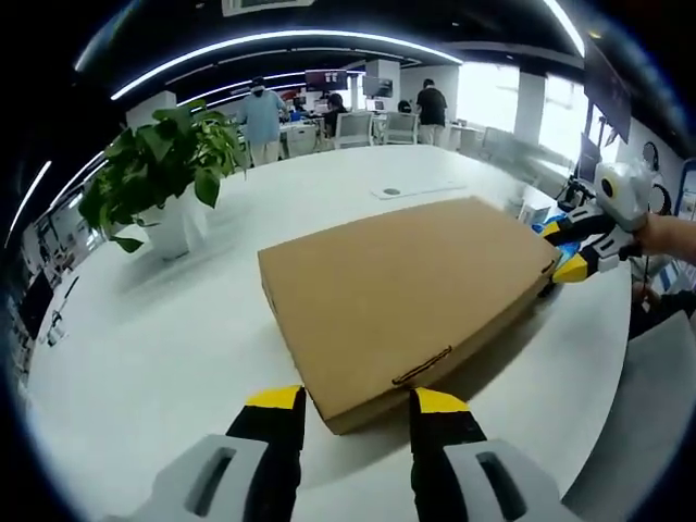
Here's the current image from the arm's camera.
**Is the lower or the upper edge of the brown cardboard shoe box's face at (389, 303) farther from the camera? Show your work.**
Normal (right, down, forward): (-0.05, -0.77, -0.63)
Result: The upper edge

